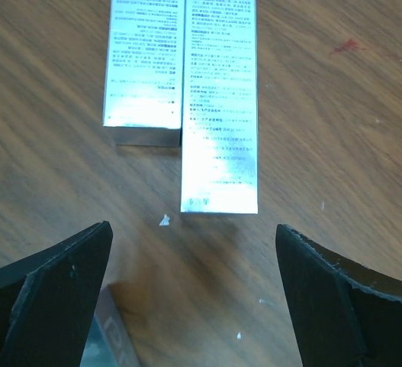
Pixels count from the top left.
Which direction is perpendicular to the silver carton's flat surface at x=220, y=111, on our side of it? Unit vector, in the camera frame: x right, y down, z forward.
[0.08, -0.16, -0.98]
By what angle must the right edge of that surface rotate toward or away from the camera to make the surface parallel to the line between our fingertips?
Turn it toward the camera by 5°.
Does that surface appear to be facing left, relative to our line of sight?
Nope.
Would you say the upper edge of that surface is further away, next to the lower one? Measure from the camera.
Yep.
